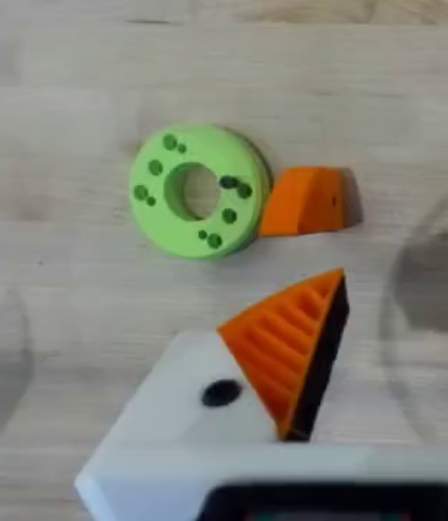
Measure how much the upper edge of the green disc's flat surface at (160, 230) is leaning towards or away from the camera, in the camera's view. Towards by 3 degrees.
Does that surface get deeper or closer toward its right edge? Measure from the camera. Closer.
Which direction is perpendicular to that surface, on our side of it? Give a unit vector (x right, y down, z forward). [-0.46, 0.10, -0.88]
